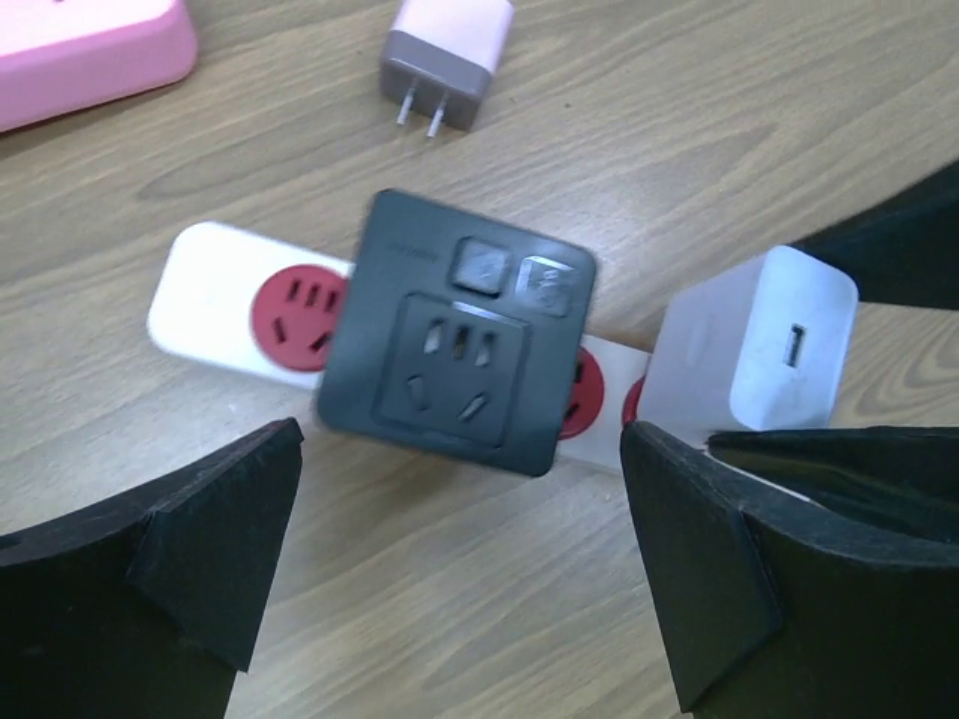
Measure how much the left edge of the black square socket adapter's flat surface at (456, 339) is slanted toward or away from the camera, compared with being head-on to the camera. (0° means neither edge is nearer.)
toward by 6 deg
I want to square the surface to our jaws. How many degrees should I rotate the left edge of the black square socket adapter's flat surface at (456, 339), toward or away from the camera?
turn it away from the camera by 9 deg
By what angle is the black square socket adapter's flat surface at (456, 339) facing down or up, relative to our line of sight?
up by 5 deg
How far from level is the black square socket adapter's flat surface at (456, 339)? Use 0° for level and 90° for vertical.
3 deg
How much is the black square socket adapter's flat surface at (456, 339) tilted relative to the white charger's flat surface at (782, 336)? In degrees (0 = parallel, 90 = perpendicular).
6 deg
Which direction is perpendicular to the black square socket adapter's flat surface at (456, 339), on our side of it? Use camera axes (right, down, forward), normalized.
x=0.14, y=-0.05, z=-0.99
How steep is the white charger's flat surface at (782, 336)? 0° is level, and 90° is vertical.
4 deg
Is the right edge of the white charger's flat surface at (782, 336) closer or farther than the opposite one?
farther
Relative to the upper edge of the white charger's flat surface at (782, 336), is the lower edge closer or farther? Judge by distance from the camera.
closer
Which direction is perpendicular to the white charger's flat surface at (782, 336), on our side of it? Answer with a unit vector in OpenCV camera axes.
x=0.18, y=-0.15, z=-0.97
